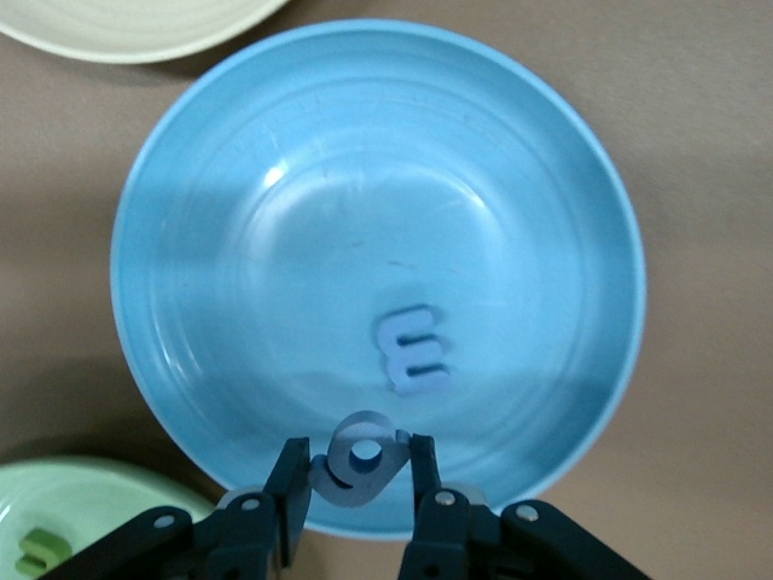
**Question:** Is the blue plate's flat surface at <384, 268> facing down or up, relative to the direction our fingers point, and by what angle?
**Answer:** Down by 7 degrees

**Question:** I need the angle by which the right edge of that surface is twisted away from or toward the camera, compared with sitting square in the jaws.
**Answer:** Toward the camera by 6 degrees

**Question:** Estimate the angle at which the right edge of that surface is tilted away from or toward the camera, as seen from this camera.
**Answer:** Toward the camera by 6 degrees

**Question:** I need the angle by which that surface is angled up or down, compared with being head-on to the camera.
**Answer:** Down by 11 degrees

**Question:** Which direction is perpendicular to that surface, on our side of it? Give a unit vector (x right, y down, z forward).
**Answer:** x=-0.11, y=0.24, z=-0.96

